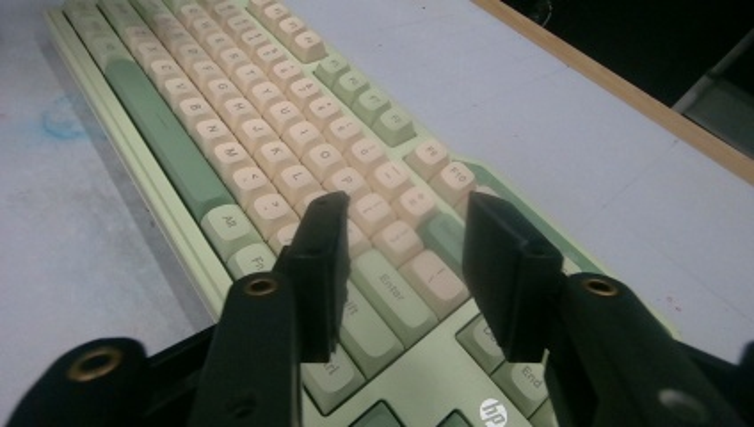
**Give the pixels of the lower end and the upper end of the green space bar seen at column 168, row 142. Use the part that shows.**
column 215, row 212 and column 114, row 60

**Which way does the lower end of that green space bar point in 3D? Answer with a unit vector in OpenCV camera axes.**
[0.62, 0.68, -0.38]

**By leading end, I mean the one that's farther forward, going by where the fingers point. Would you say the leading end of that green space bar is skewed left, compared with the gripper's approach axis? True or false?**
True.

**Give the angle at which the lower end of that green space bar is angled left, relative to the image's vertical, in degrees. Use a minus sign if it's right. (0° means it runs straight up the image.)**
-34

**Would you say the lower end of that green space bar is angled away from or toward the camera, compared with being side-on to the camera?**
Toward the camera.

